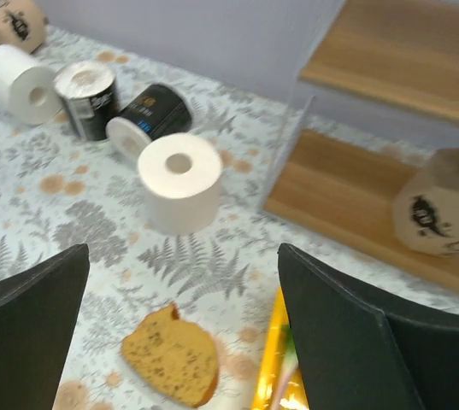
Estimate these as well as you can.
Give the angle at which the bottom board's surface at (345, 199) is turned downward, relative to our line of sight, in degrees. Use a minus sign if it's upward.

-37

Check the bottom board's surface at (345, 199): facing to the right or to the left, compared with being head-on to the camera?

to the right

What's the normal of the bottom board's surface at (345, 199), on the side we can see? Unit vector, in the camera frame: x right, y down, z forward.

(0.08, -0.55, -0.83)

